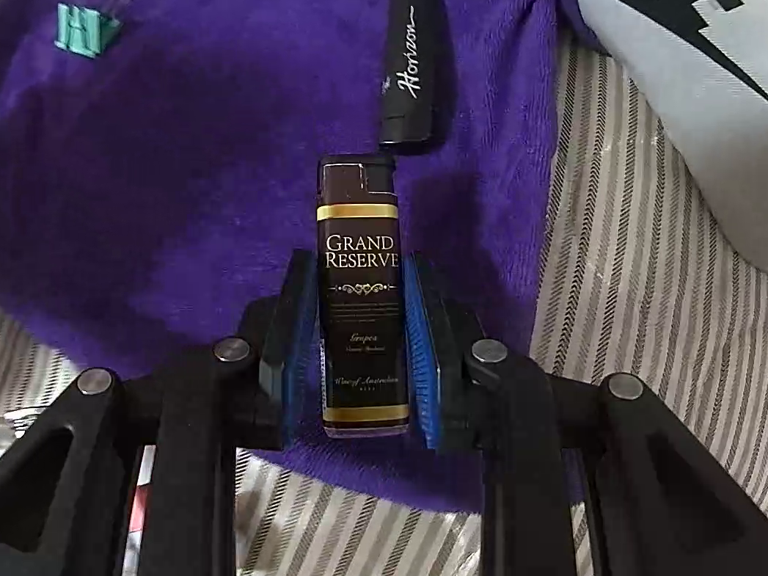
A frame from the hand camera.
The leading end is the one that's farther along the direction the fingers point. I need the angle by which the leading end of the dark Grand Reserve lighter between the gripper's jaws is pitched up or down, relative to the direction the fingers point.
up by 50 deg

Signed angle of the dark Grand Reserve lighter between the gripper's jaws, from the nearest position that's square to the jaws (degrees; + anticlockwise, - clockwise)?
5

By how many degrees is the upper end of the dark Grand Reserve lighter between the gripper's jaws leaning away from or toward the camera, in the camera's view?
away by 7 deg

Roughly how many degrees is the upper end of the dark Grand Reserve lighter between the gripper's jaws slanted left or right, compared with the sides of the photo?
left by 4 deg

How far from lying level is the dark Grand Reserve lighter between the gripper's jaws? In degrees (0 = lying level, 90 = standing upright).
1 deg

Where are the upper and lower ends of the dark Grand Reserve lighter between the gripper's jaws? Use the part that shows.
(353, 154) and (371, 436)

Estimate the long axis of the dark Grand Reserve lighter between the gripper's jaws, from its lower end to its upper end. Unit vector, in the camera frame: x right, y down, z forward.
x=-0.08, y=-0.99, z=0.13

